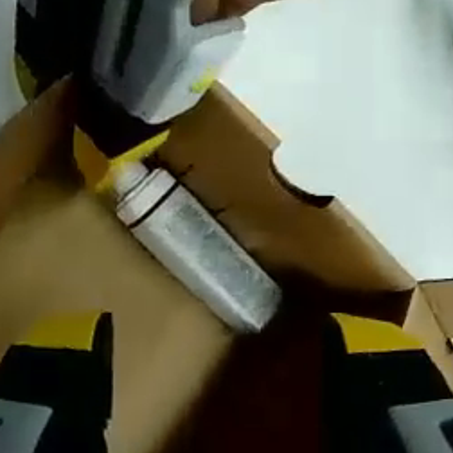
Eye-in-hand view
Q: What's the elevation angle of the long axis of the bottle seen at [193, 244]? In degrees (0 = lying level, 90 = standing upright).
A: 2 degrees
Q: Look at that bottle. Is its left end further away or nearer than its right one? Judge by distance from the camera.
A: Nearer
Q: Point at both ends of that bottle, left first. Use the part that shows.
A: [117, 167] and [270, 318]
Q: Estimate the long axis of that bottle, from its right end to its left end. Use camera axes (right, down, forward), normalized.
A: (-0.67, -0.69, -0.25)
